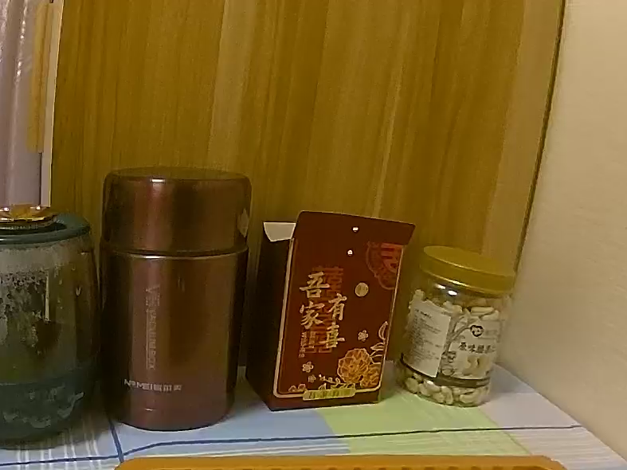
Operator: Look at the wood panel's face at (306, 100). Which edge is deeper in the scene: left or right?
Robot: right
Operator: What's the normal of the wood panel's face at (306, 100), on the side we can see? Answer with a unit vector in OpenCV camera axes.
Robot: [0.42, 0.19, -0.89]
